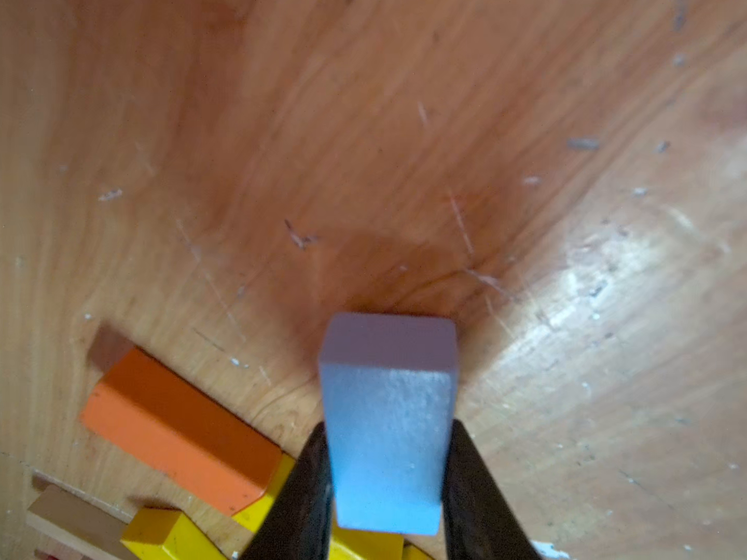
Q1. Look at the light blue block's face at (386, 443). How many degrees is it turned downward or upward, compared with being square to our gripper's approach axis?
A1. Down by 1 degree

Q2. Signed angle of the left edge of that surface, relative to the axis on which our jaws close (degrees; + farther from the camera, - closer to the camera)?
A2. 6

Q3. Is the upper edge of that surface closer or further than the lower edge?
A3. Closer

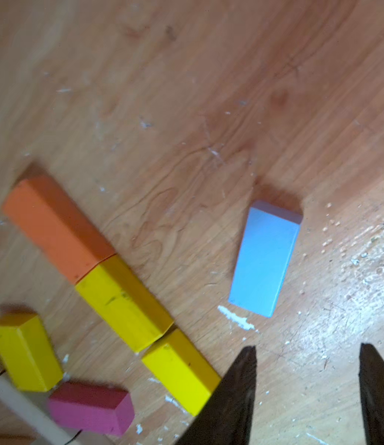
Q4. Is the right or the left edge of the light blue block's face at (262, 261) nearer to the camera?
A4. Right

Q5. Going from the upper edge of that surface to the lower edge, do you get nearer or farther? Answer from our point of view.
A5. Farther

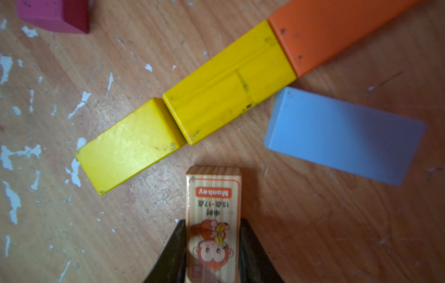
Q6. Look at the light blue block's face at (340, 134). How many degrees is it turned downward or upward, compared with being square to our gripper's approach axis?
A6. Up by 19 degrees

